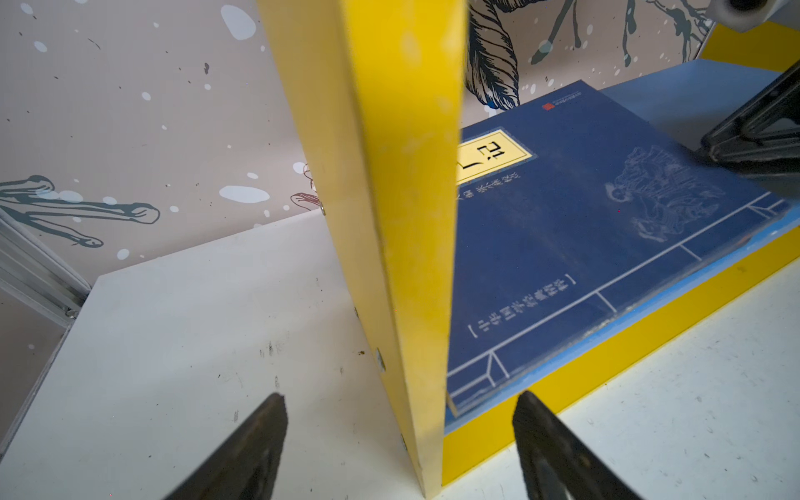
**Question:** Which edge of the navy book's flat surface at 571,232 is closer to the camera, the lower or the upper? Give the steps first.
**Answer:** Normal (right, down, forward): (-0.06, -0.61, -0.79)
Result: Lower

